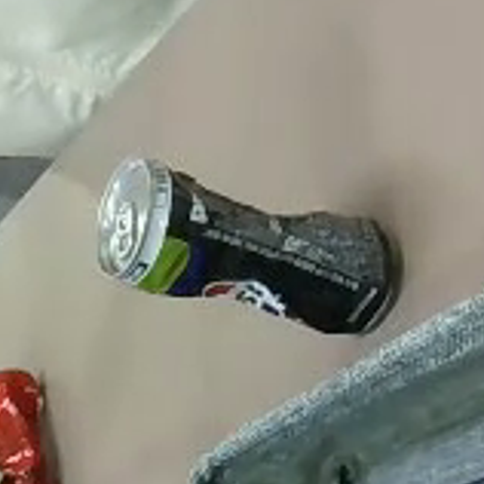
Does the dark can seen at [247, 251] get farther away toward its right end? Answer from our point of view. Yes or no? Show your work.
Ends: right [396, 291]; left [98, 215]
Axis, left to right (right, down, forward): (0.87, 0.22, 0.44)
Result: yes
